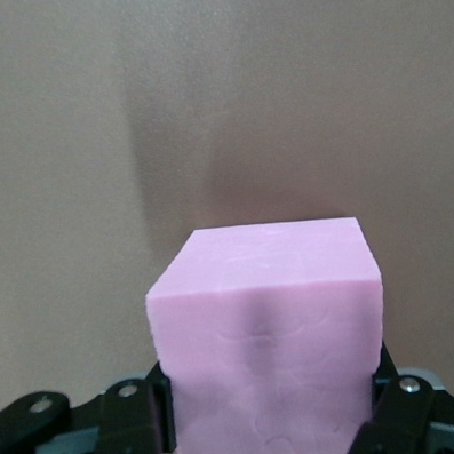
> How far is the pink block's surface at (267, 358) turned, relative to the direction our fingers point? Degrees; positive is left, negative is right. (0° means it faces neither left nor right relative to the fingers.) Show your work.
Normal (right, down, forward): x=-0.11, y=0.32, z=-0.94
Fingers: x=0.17, y=-0.22, z=0.96
Result: -3
